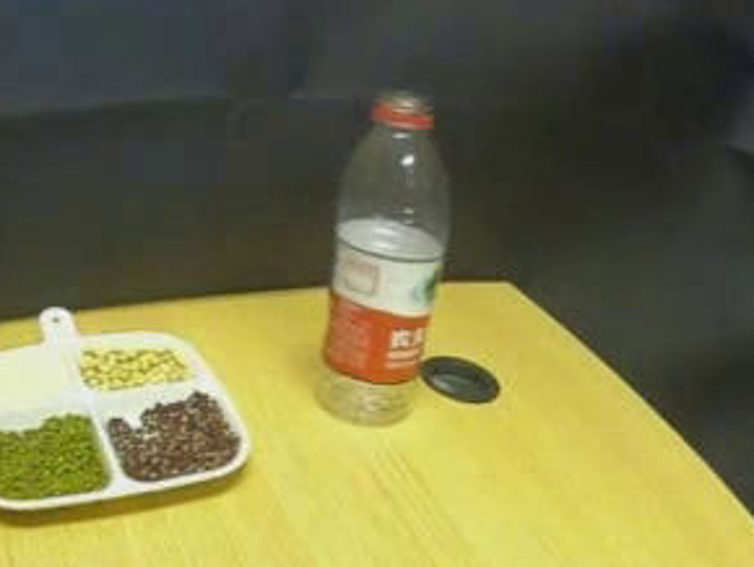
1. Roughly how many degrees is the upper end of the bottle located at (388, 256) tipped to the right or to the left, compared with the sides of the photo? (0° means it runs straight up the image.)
8 degrees to the right
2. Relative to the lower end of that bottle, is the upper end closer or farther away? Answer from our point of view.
closer
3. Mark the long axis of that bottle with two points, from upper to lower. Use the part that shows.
(403, 91) and (358, 423)
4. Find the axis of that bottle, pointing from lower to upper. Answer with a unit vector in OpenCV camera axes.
x=0.17, y=-0.95, z=-0.25
